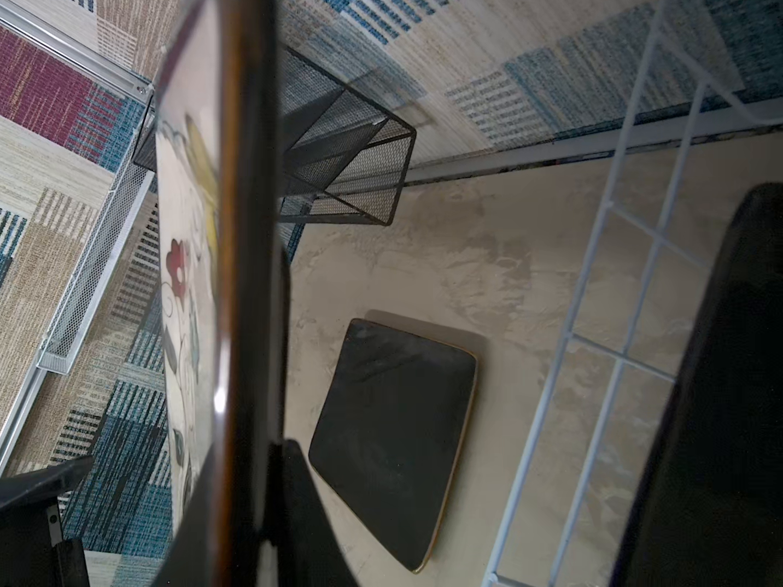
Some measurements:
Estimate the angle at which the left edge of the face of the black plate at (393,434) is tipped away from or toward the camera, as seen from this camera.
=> away by 41 deg
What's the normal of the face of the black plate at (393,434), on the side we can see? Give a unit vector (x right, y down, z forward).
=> (-0.66, -0.31, -0.68)
